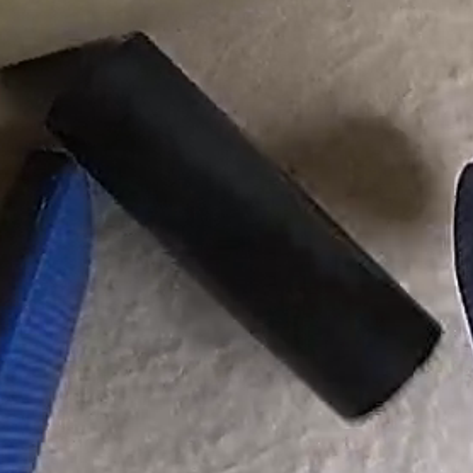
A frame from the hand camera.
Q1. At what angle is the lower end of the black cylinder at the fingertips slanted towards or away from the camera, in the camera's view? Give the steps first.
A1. Ends: lower (401, 386); upper (78, 62)
Axis, upper to lower (right, down, forward): x=0.70, y=0.71, z=0.09
Result: Away by 5 deg.

